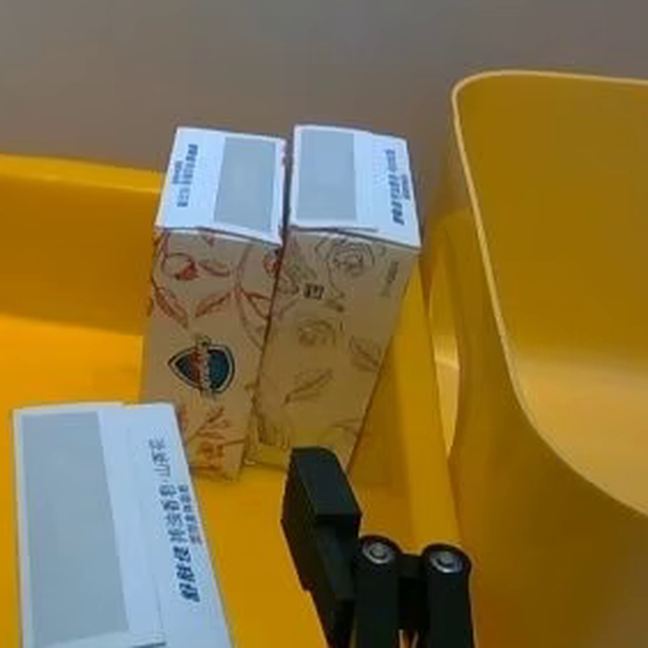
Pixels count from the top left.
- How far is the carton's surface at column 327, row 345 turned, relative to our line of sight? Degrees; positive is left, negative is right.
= 0
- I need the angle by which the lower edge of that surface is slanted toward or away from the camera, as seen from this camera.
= Away from the camera by 41°.
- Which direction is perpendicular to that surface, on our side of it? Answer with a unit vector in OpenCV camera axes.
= [-0.01, 0.64, -0.76]
